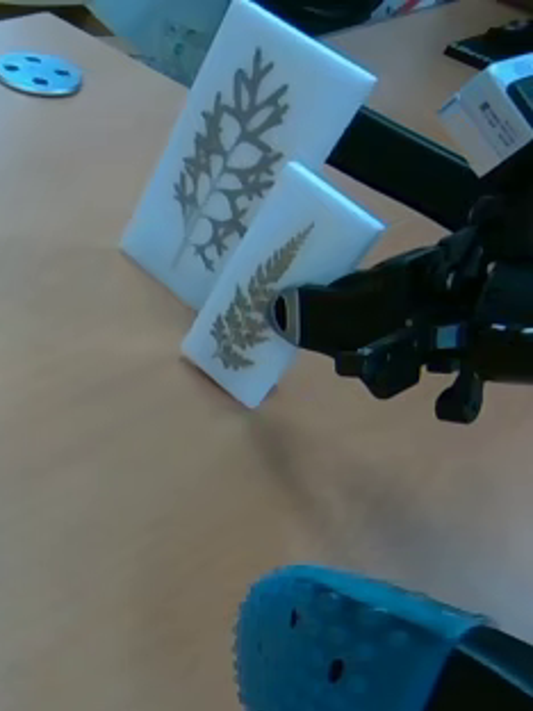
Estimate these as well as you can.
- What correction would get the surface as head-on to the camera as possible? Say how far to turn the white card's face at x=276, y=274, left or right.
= turn it right by 29 degrees
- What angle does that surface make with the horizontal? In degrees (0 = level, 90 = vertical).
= 87 degrees
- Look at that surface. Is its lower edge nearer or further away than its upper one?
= further away
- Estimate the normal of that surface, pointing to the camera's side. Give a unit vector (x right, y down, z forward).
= [-0.49, 0.24, -0.84]
